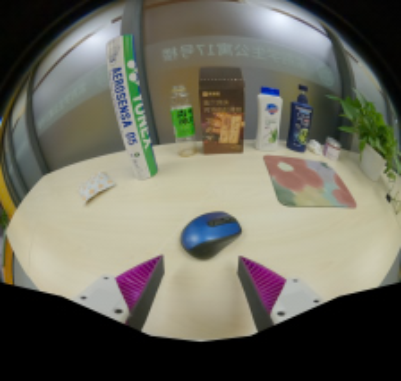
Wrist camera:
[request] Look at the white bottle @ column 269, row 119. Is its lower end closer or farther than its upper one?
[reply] farther
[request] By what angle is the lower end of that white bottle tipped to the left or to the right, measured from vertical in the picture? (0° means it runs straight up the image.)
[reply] 4° left
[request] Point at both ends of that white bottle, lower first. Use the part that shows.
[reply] column 265, row 151 and column 270, row 88
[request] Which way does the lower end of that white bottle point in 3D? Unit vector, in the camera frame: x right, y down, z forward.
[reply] [0.07, 0.78, 0.62]
